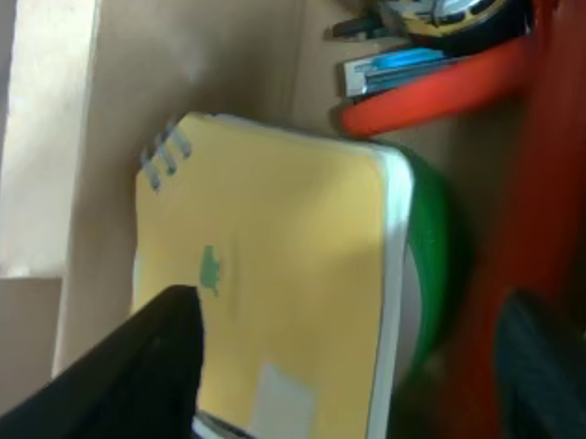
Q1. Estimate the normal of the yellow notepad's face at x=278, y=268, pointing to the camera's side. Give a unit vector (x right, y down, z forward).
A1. x=-0.60, y=0.23, z=-0.76

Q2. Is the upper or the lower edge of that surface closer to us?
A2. upper

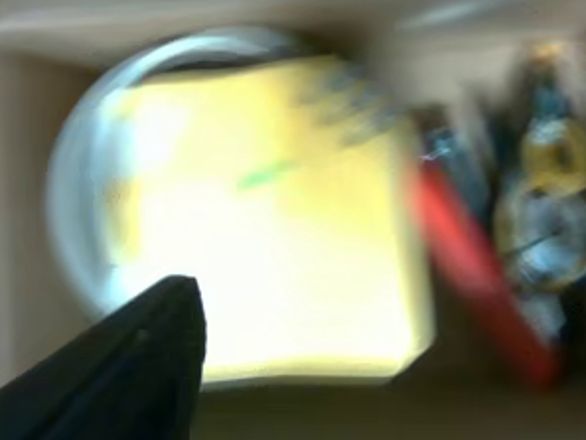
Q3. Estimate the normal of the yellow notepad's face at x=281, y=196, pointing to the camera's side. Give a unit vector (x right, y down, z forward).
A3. x=-0.18, y=-0.10, z=-0.98

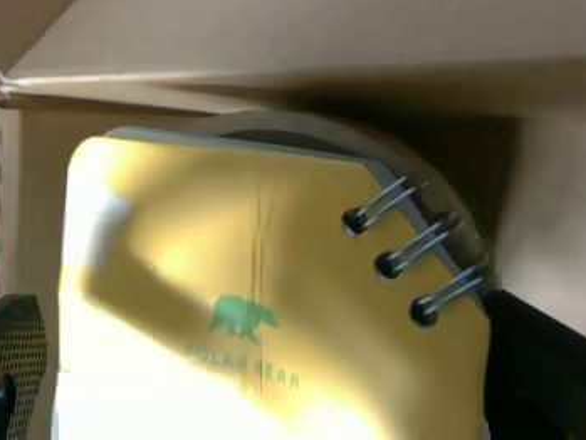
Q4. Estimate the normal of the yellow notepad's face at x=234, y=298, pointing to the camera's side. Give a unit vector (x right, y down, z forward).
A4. x=-0.34, y=0.12, z=-0.93

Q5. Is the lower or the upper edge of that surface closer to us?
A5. upper

